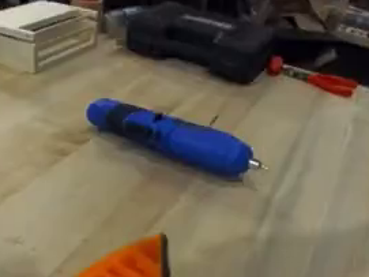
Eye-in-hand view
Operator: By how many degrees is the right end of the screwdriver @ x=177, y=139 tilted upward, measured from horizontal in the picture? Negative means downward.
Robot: -20
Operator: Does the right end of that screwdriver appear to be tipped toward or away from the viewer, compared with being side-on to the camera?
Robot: toward
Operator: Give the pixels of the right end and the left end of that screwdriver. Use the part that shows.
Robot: x=266, y=171 and x=88, y=107
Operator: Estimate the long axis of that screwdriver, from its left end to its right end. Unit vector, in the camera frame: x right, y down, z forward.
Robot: [0.89, 0.31, -0.34]
